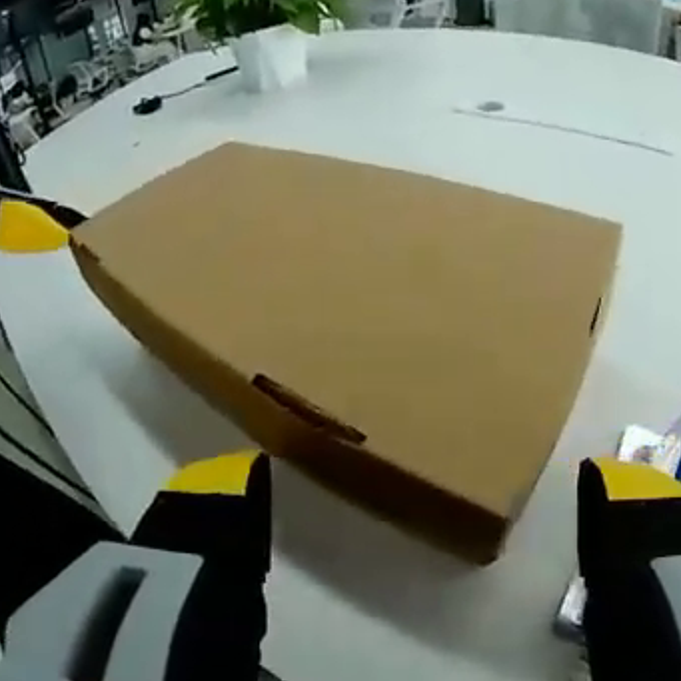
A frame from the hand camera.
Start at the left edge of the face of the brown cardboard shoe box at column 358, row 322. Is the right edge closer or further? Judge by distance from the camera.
Closer
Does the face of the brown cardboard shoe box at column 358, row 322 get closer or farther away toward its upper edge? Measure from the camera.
Farther away
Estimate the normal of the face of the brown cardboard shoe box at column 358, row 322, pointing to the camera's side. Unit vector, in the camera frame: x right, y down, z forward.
[-0.19, -0.65, -0.74]
